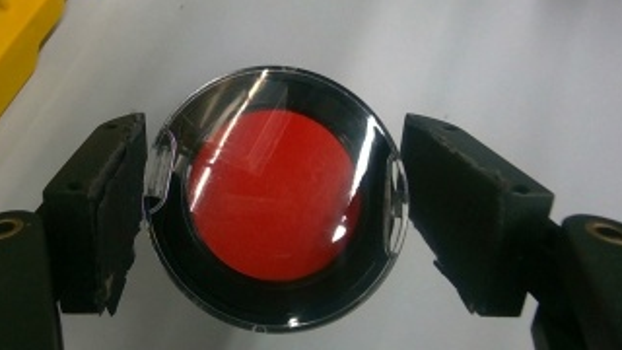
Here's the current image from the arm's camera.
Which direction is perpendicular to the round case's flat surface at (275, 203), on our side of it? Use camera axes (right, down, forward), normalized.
(0.18, -0.16, -0.97)
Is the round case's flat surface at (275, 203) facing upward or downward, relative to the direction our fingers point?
upward
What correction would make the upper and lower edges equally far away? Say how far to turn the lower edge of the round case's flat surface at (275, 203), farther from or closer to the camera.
turn it farther from the camera by 5 degrees
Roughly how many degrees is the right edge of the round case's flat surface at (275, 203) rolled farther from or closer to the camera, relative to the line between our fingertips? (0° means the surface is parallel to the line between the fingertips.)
farther from the camera by 1 degree
